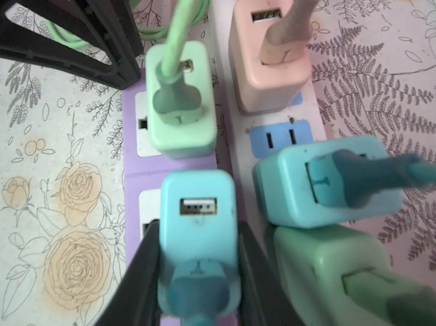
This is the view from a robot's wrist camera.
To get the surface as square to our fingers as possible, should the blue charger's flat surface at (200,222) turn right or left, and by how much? Turn it right by 4°
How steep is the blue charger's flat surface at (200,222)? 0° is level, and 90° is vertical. 3°
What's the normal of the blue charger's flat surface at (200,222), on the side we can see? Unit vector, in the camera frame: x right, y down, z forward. [0.03, -0.02, -1.00]
